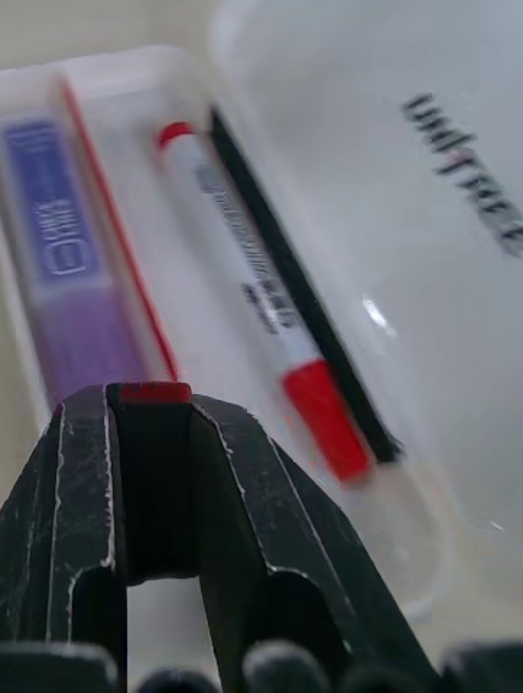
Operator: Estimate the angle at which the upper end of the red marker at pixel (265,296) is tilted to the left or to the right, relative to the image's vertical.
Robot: Left by 28 degrees.
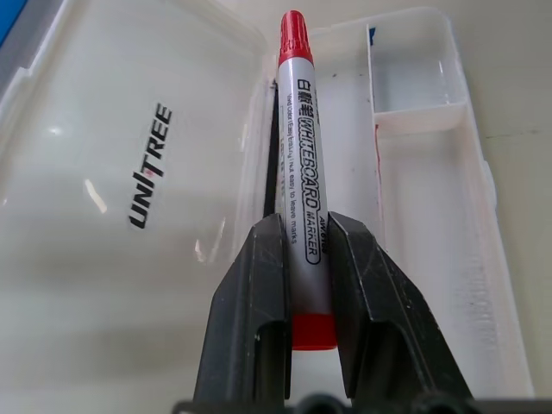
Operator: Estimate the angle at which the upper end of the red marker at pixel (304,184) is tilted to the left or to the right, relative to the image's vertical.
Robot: Left by 3 degrees.
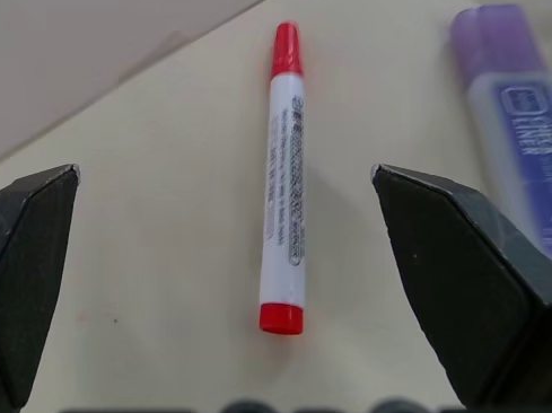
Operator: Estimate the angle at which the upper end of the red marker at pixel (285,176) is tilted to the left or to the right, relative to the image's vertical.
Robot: Right by 1 degree.
